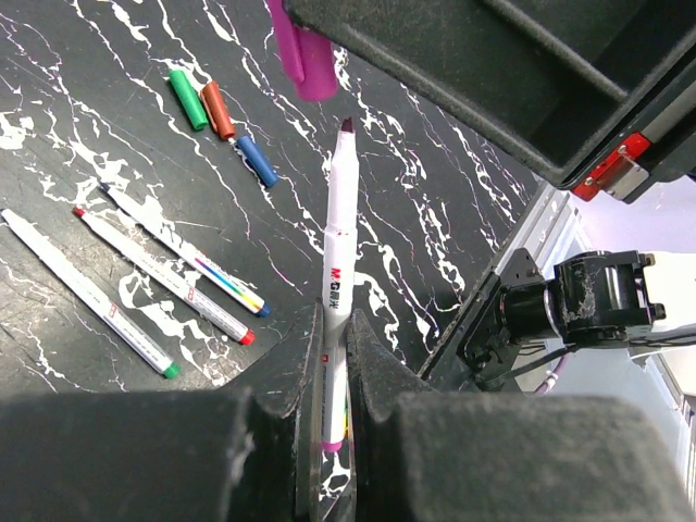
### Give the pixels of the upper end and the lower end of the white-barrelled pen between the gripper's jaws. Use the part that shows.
(346, 118) and (330, 451)

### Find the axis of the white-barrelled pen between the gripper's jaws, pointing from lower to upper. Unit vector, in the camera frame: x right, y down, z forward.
(0.05, -0.90, -0.43)

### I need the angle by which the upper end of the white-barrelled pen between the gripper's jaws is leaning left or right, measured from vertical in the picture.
3 degrees right

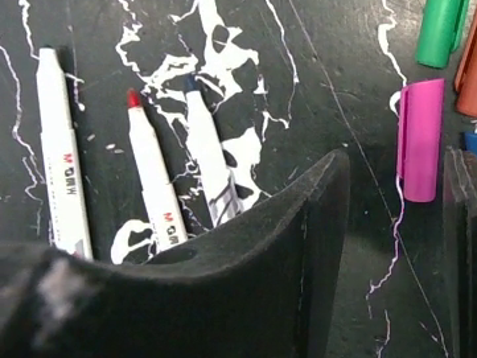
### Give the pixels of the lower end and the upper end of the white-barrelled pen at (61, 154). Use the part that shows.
(74, 262) and (48, 48)

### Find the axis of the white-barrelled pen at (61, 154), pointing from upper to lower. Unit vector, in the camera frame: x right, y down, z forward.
(0.12, 0.98, 0.15)

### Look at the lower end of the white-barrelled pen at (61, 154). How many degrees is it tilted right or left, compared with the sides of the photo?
7 degrees right

